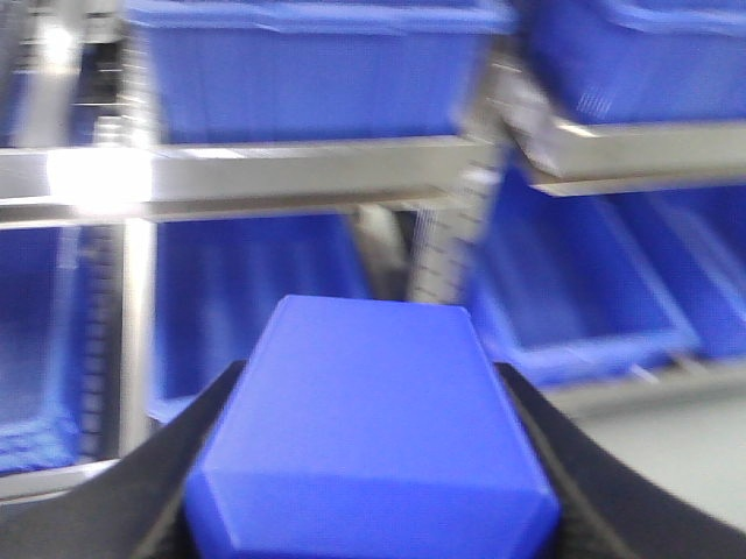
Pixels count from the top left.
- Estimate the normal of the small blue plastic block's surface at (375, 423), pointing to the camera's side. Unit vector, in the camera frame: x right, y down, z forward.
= (0.05, -0.92, -0.38)
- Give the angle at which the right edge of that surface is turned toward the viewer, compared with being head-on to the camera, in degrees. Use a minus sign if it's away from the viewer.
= -5
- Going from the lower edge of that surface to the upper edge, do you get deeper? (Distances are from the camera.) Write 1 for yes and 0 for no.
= 1
